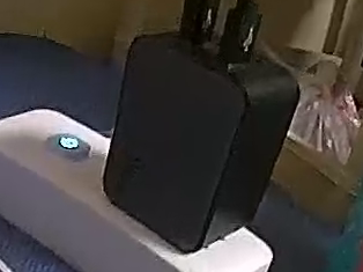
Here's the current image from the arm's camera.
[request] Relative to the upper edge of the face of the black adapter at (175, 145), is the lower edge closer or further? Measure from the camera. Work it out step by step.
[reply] Normal (right, down, forward): [-0.50, 0.26, -0.83]
Result: Further.
